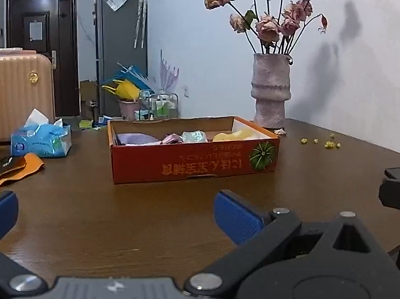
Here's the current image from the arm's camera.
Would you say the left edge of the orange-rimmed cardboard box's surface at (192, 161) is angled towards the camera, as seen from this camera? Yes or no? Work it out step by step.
Normal (right, down, forward): (0.29, 0.33, -0.90)
Result: yes

